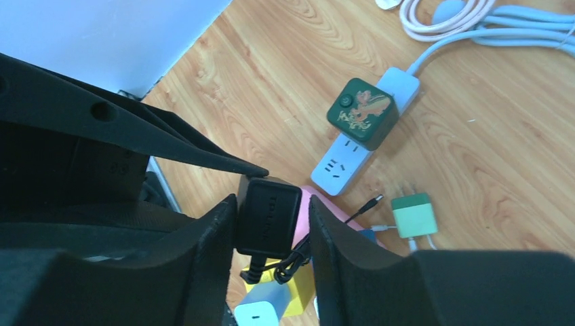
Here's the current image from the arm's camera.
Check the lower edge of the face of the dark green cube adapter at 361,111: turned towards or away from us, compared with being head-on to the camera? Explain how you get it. Normal (right, down, forward): [-0.44, -0.14, -0.89]
Result: towards us
